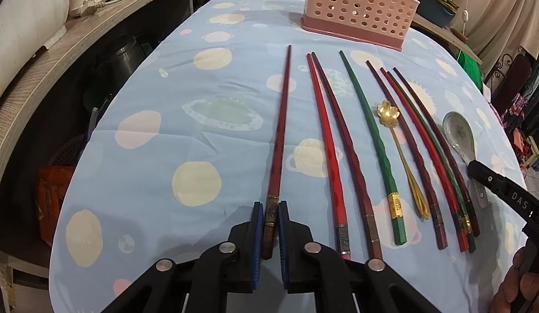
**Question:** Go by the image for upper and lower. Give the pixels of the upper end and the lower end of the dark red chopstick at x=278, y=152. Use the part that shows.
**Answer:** x=289, y=45 and x=265, y=259

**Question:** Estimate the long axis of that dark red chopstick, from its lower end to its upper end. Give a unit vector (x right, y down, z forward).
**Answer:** [0.12, -0.84, 0.53]

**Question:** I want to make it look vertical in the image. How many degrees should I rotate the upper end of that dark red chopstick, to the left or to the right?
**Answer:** Turn it 6° to the left.

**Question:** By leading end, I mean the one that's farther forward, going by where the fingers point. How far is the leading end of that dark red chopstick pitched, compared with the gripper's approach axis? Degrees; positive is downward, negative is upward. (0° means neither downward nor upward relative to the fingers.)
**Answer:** -41

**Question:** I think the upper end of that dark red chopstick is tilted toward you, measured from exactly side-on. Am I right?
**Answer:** No.

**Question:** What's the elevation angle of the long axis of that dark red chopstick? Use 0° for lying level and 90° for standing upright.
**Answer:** 0°.

